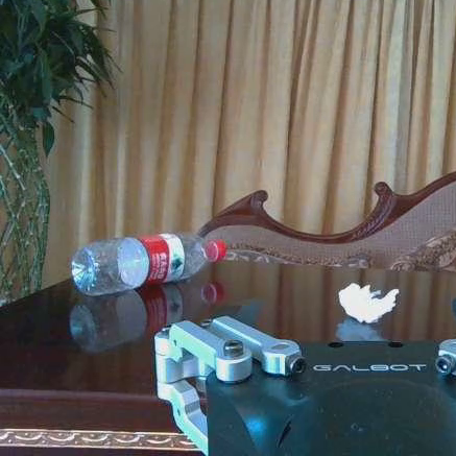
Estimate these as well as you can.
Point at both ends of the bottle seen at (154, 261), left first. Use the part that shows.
(72, 273) and (225, 250)
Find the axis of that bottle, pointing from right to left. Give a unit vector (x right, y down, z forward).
[-0.72, 0.06, -0.69]
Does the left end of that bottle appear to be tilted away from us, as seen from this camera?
no
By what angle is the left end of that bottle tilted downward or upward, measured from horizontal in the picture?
downward by 8 deg
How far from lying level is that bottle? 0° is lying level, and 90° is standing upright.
2 deg
